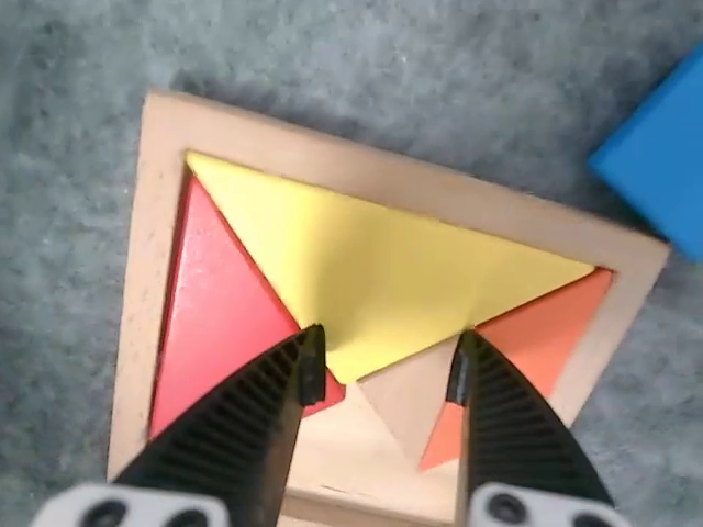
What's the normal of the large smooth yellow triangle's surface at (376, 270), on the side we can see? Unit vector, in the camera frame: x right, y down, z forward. x=-0.06, y=0.44, z=-0.90
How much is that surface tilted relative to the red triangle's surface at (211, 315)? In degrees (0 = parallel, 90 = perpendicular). 2°
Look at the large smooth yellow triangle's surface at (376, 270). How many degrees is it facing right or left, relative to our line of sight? 1° left
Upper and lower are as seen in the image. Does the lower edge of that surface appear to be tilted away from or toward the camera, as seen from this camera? away
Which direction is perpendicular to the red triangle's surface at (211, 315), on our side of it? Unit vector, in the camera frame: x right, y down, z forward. x=-0.05, y=0.42, z=-0.91
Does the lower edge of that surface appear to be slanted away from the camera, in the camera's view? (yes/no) yes
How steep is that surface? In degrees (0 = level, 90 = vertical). 2°
